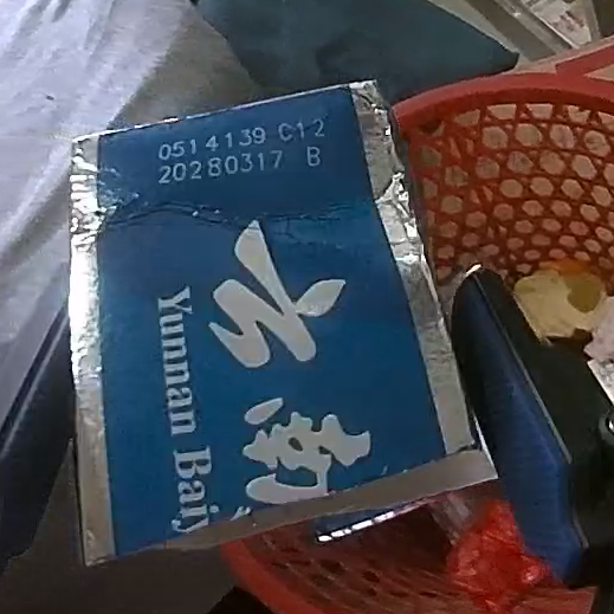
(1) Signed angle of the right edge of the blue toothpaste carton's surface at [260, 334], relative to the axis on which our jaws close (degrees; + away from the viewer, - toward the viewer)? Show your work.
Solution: Normal (right, down, forward): [0.00, -0.42, -0.91]
Line between the fingertips: [1.00, -0.01, 0.05]
Result: -3
